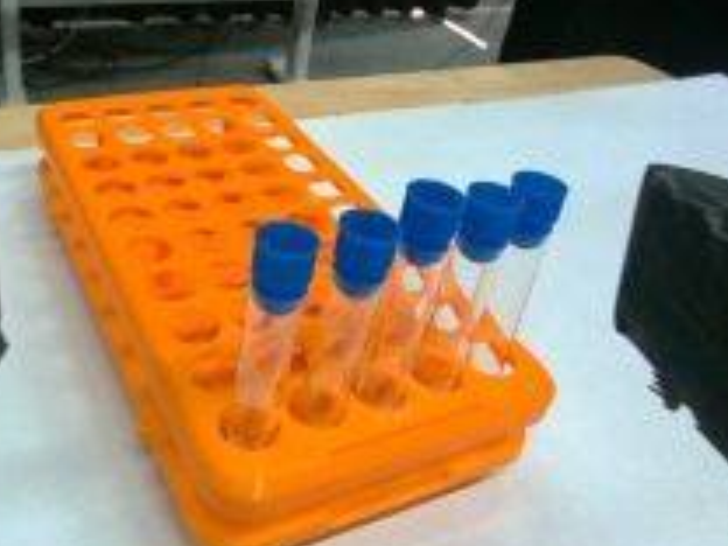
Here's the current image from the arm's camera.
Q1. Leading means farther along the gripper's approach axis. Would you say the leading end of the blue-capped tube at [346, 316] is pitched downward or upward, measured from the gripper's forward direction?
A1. Downward

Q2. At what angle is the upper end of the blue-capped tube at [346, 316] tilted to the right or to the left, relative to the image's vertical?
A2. 16 degrees to the right

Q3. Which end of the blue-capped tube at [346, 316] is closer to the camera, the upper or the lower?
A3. The upper end

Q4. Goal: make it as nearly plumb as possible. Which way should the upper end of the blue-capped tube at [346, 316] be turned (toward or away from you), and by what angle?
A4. Turn it 6 degrees away from me

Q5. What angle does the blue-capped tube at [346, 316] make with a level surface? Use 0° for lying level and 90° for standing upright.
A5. 84 degrees

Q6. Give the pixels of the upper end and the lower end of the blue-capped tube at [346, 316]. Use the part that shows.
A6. [376, 210] and [316, 426]

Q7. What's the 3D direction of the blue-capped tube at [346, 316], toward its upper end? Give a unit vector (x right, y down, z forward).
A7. (0.21, -0.72, -0.66)

